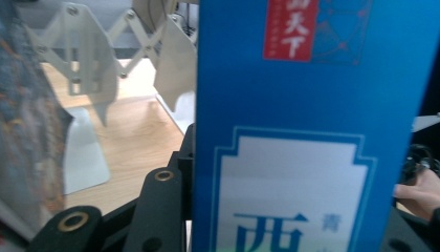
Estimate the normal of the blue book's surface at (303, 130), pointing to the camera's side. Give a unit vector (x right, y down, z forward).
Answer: [-0.11, 0.26, -0.96]
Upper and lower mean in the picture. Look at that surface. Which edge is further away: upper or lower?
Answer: lower
